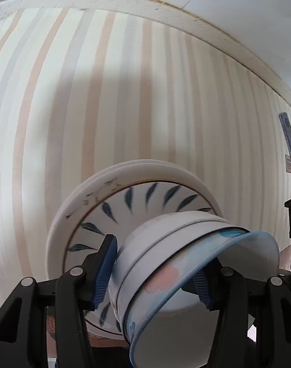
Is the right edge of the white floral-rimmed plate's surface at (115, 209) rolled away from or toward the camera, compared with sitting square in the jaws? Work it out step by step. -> Normal (right, down, forward): [0.41, 0.07, -0.91]
Line between the fingertips: [1.00, 0.01, -0.02]
Result: Away from the camera
